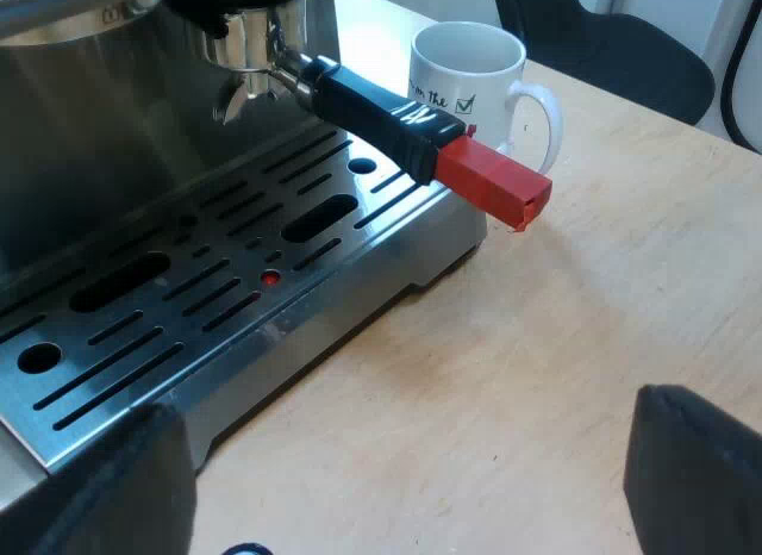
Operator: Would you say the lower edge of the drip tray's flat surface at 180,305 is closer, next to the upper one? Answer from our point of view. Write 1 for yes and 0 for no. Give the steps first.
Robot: Normal (right, down, forward): (0.05, -0.72, -0.69)
Result: 1
